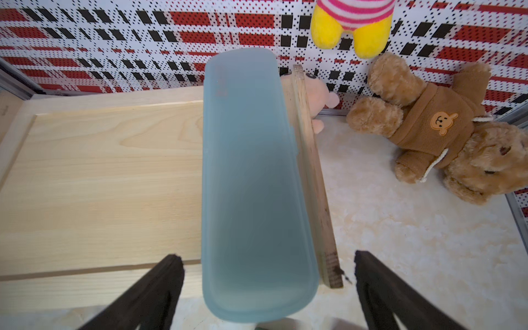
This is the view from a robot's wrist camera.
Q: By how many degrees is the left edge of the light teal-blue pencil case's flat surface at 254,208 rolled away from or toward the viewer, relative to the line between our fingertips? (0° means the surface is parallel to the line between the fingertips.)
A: 2 degrees away from the viewer
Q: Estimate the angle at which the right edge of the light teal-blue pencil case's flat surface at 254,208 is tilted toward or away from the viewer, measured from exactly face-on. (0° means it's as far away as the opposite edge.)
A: 5 degrees toward the viewer
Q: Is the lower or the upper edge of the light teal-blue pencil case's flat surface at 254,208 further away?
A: the upper edge
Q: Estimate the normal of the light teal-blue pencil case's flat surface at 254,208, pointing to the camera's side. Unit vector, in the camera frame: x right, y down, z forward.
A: x=-0.04, y=-0.43, z=-0.90
